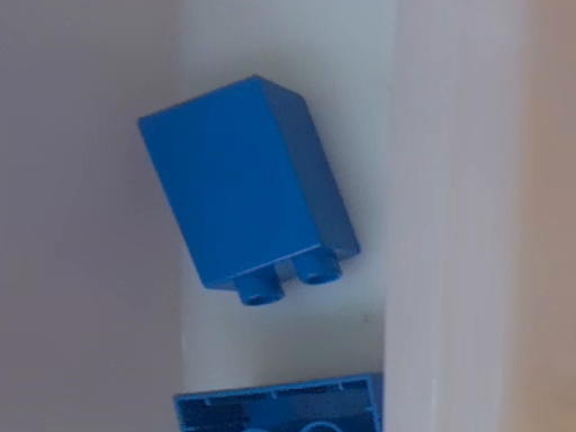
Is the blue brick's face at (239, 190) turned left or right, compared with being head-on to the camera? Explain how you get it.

Normal (right, down, forward): (-0.57, -0.10, -0.81)
Result: left

